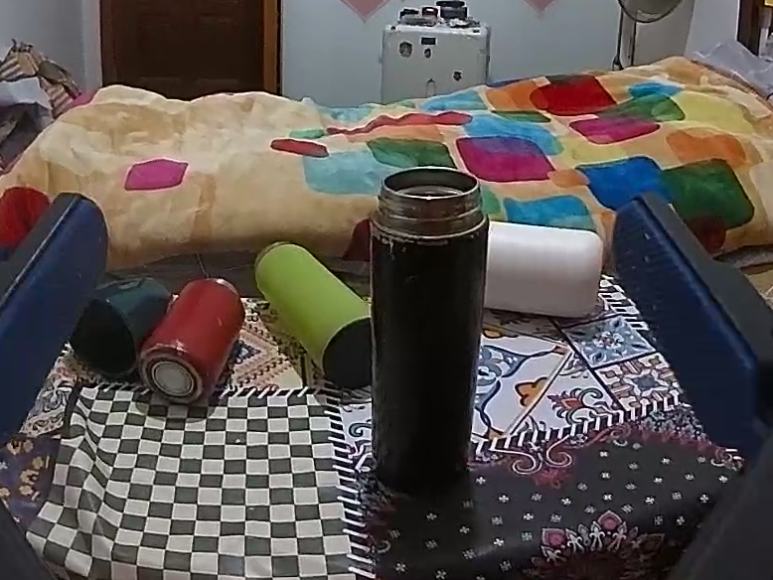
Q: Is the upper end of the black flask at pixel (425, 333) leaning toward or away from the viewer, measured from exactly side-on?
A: Toward.
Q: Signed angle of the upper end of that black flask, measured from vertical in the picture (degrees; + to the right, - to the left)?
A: 2
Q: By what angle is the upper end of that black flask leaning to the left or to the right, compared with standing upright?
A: Left by 2°.
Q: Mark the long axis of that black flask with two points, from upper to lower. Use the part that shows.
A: (428, 167) and (418, 497)
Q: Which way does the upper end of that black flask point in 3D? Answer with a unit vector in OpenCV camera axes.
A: (-0.01, -0.88, -0.47)
